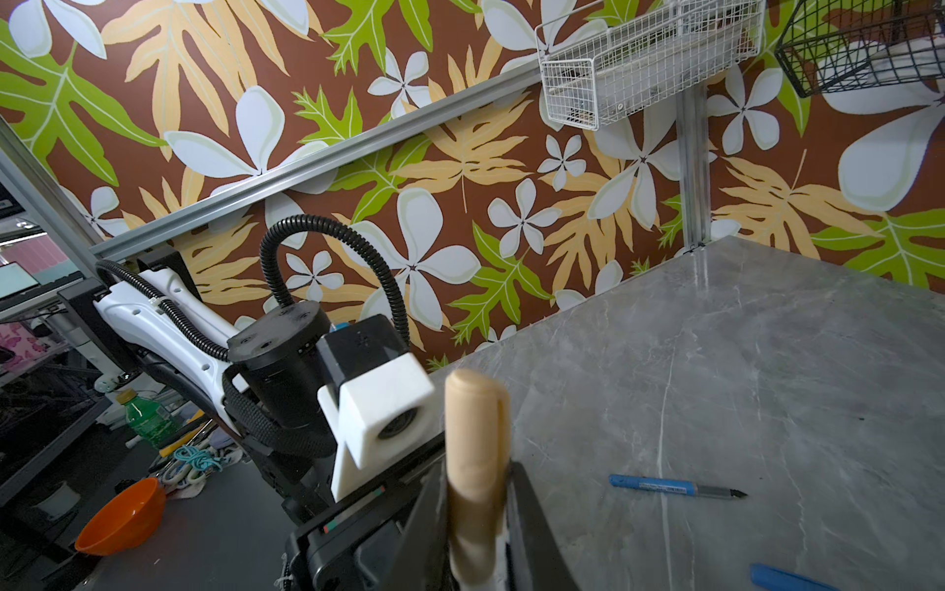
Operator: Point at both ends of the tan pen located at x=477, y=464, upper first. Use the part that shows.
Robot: x=479, y=368 and x=473, y=584
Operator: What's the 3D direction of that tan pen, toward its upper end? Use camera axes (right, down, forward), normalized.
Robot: (0.03, -0.99, -0.13)
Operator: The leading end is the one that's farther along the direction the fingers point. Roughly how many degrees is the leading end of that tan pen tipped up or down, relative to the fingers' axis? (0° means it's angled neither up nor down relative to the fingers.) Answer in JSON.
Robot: {"direction": "up", "degrees": 70}
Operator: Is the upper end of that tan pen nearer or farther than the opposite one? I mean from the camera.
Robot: Nearer.
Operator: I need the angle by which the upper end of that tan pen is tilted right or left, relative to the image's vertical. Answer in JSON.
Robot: {"direction": "right", "degrees": 2}
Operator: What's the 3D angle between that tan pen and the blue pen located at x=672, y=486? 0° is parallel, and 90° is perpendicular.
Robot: 80°.
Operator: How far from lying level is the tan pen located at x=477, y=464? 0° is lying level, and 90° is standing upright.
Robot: 61°.
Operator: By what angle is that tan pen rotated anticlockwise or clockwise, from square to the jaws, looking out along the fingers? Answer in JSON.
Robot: {"direction": "clockwise", "degrees": 2}
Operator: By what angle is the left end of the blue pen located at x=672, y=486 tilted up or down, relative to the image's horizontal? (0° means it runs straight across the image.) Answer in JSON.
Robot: {"direction": "up", "degrees": 7}
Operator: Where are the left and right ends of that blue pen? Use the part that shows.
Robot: x=609, y=479 and x=747, y=496
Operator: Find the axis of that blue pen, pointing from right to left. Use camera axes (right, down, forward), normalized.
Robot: (-0.89, 0.10, 0.44)
